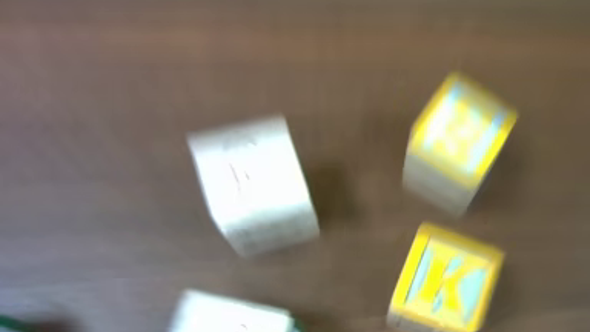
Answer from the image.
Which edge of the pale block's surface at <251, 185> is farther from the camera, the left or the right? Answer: left
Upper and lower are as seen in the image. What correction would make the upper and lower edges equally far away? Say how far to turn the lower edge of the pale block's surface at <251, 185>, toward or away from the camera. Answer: turn it 23 deg away from the camera
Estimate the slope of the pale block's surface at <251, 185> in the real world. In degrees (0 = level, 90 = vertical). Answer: 2 deg
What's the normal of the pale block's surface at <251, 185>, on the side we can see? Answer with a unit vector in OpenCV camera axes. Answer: x=-0.14, y=-0.41, z=-0.90
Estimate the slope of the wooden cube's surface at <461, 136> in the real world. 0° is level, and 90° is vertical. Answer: 1 deg
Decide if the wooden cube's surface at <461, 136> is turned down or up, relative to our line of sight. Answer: up
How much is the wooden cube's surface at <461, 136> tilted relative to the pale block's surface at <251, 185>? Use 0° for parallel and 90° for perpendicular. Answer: 1 deg
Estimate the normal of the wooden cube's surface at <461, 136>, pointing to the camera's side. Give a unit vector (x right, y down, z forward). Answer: x=-0.14, y=-0.43, z=-0.89
